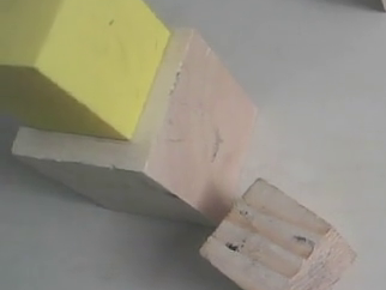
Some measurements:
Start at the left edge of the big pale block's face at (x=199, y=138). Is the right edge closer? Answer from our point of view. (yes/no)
No
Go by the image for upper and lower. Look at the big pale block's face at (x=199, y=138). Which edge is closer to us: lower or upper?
The upper edge
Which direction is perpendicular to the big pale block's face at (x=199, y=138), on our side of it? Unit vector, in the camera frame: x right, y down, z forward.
[0.82, 0.09, -0.56]
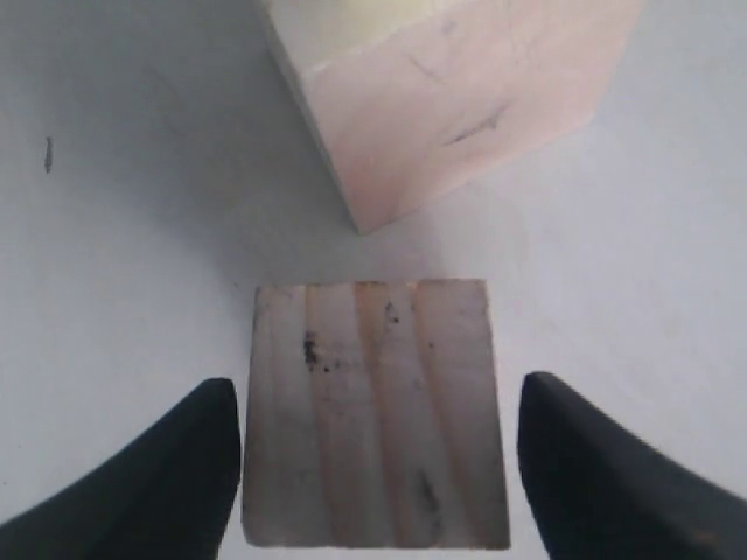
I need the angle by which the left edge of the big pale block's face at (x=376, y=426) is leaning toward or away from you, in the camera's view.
7 degrees away from me
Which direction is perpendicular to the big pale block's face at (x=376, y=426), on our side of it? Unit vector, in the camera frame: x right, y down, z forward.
[-0.13, -0.29, -0.95]
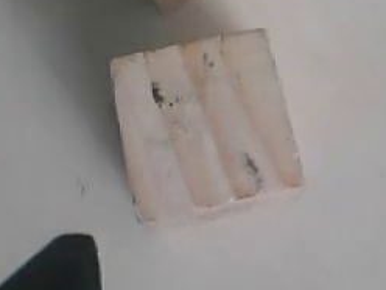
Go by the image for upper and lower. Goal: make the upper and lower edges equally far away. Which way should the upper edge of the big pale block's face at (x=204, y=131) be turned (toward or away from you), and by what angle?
Turn it 13 degrees toward me
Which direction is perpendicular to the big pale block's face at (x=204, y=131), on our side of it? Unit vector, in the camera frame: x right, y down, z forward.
[-0.11, -0.20, -0.97]
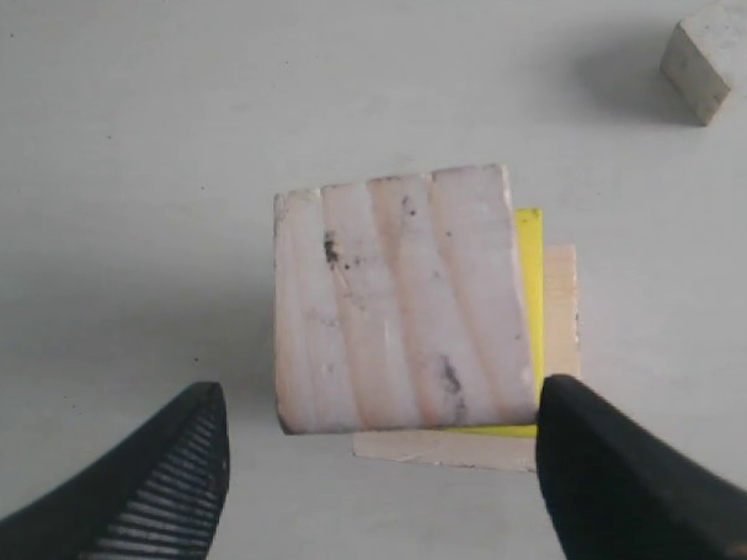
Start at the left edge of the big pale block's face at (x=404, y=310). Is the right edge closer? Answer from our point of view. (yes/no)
Yes
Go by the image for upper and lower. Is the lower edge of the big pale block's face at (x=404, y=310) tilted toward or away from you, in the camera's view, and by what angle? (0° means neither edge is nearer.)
6 degrees toward me
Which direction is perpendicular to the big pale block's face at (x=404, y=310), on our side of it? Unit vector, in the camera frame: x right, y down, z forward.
[-0.25, -0.15, -0.96]
